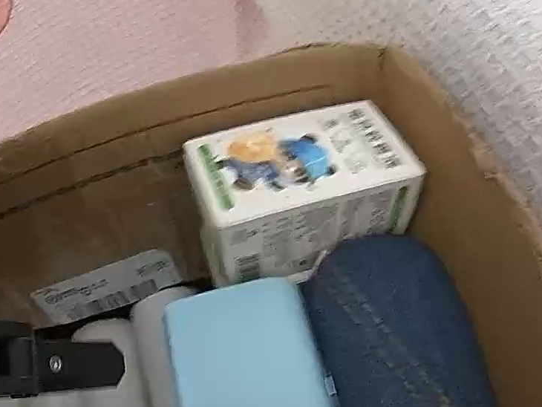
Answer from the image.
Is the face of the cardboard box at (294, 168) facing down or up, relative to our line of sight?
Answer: Up
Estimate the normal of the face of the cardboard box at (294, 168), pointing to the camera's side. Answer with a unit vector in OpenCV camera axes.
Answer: [-0.02, -0.63, -0.78]
